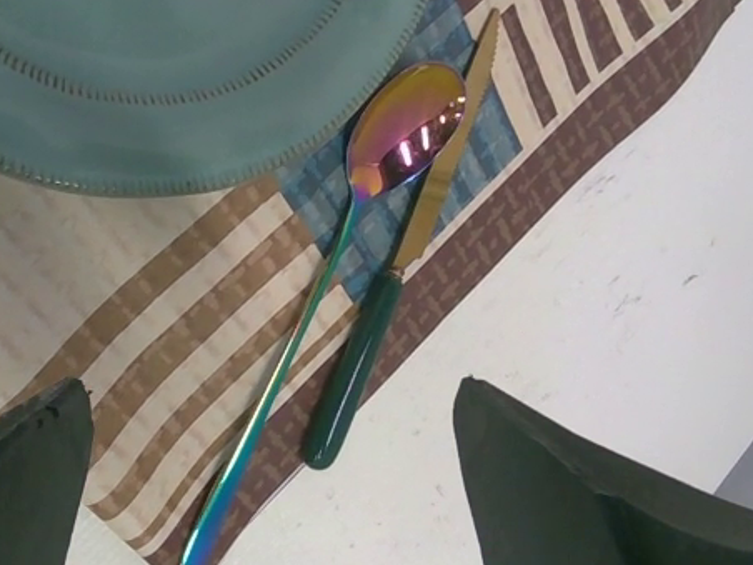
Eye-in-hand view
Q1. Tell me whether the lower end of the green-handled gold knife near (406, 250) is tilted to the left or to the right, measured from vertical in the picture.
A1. Left.

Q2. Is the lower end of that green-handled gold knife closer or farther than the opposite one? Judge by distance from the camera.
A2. Closer.

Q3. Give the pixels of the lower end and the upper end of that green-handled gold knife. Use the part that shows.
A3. (310, 465) and (510, 15)

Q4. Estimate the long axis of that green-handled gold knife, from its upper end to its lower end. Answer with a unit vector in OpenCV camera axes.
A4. [-0.40, 0.90, -0.15]

